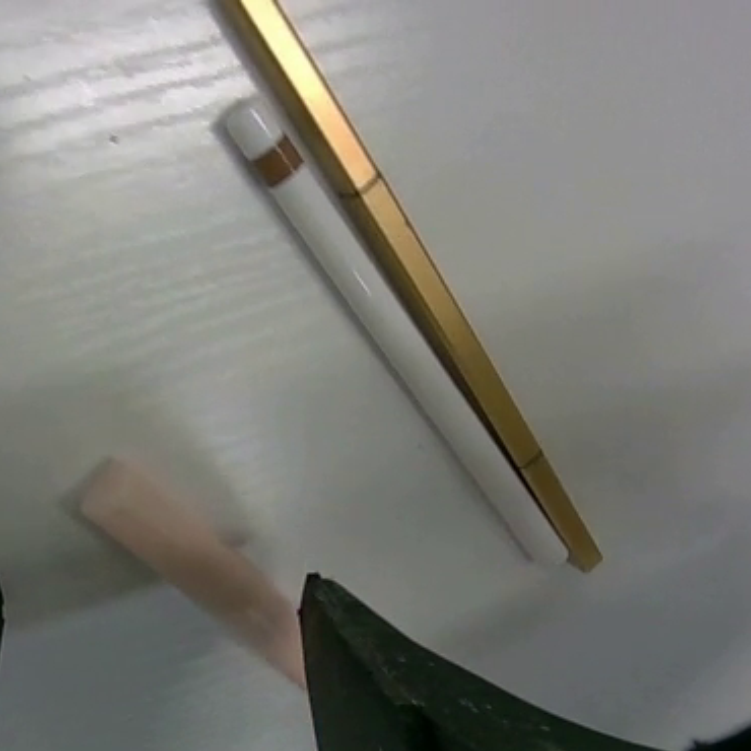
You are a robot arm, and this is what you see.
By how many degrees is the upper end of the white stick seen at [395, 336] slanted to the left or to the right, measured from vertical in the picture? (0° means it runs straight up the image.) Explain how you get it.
Ends: upper [234, 107]; lower [554, 565]
Result: 35° left
